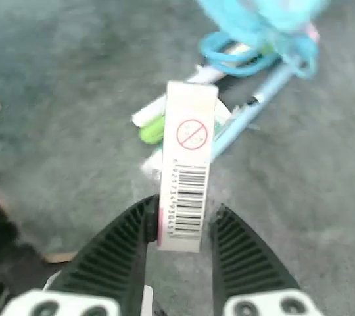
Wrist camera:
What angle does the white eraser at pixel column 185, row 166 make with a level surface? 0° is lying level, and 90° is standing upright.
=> 12°.
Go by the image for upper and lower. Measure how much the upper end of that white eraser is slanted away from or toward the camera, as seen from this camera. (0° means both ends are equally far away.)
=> Toward the camera by 24°.
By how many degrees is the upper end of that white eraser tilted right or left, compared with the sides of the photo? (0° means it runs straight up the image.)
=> Right by 5°.
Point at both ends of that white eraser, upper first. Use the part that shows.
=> column 191, row 82 and column 178, row 251
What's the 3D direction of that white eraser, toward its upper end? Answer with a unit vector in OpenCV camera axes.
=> (0.06, -0.93, -0.35)
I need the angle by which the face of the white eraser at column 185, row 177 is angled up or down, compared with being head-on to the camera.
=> Down by 24°.
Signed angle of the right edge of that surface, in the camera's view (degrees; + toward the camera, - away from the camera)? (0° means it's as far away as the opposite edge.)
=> 2
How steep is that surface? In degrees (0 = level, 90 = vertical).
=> 13°.
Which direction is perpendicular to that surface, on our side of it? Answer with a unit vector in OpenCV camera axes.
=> (-0.06, 0.35, -0.93)
